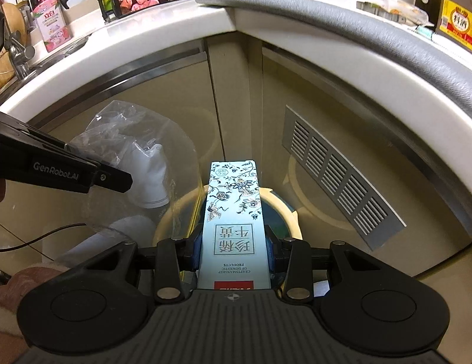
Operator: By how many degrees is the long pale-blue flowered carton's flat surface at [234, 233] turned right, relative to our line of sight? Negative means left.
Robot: -2
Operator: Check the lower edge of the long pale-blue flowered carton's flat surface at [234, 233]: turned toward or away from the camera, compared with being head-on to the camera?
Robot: toward
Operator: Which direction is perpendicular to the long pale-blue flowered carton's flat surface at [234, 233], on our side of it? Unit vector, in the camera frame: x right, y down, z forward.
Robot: x=-0.03, y=-0.78, z=-0.63
